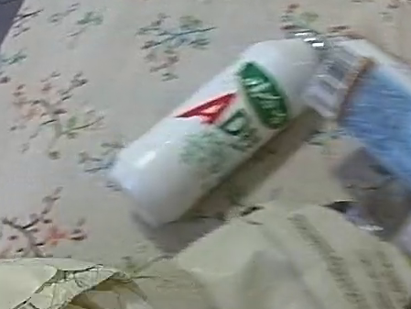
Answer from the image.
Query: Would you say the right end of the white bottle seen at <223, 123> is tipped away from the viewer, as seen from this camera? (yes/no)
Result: Yes.
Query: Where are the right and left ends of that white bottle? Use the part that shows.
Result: <316, 43> and <130, 205>
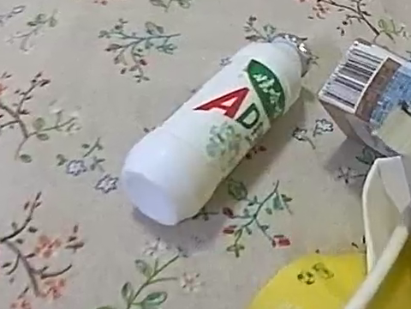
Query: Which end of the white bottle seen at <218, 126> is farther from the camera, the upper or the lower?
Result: Upper.
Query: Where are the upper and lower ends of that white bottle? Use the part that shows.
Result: <302, 41> and <138, 213>
